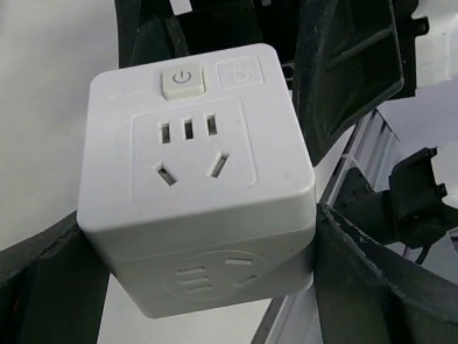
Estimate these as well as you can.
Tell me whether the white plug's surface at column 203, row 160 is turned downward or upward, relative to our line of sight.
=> upward
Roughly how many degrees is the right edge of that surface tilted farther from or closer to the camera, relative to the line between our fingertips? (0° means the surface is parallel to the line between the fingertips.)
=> 7 degrees closer to the camera
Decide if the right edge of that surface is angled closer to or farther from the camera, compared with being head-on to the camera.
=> closer to the camera
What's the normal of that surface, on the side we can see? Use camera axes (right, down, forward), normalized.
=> (-0.13, -0.57, -0.81)
